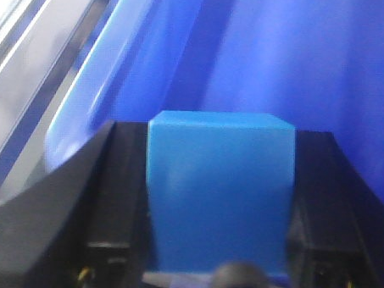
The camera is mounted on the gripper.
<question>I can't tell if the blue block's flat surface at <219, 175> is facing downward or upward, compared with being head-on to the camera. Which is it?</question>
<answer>Downward</answer>
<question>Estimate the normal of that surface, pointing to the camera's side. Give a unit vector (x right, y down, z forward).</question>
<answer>(0.02, 0.19, -0.98)</answer>
